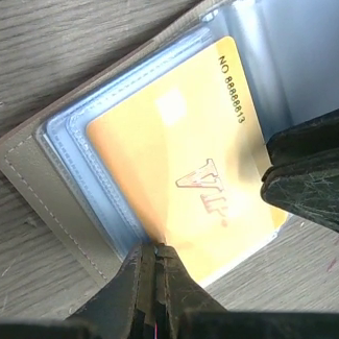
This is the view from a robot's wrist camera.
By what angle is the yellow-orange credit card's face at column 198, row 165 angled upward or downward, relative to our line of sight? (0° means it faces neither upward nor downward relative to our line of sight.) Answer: Downward by 21 degrees
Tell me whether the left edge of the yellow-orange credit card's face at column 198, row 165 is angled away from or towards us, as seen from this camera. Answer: Towards us
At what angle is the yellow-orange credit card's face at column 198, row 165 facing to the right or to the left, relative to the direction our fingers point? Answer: To the right by 26 degrees
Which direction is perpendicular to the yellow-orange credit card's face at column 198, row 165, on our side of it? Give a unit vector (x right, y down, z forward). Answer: (0.43, 0.32, -0.84)
